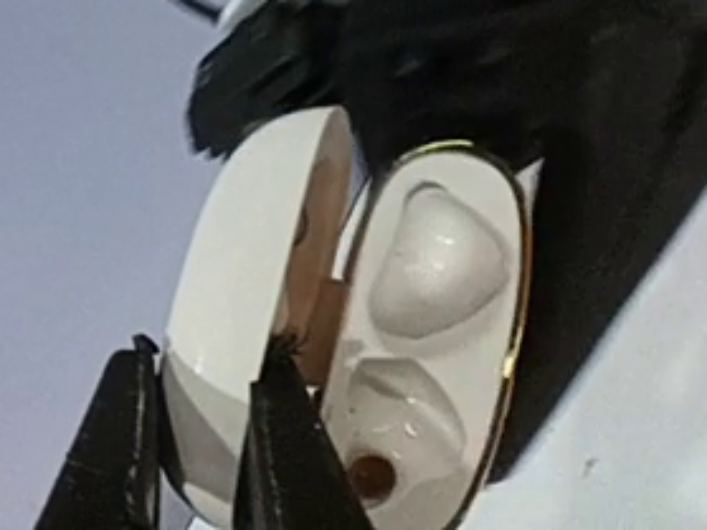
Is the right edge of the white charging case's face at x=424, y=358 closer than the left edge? no
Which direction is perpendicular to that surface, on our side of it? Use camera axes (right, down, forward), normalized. [0.17, 0.06, -0.98]
